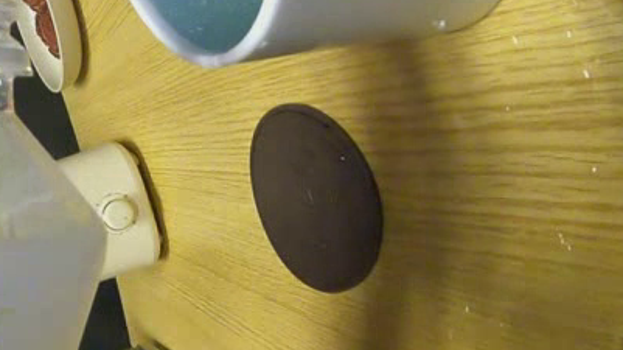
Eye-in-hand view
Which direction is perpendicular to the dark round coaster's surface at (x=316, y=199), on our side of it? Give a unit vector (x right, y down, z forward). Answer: x=-0.75, y=0.22, z=-0.63
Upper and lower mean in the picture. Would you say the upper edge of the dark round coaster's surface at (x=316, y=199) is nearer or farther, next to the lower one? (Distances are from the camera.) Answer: Nearer.
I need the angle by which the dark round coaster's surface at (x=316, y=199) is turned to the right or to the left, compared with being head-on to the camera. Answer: Left by 50°.
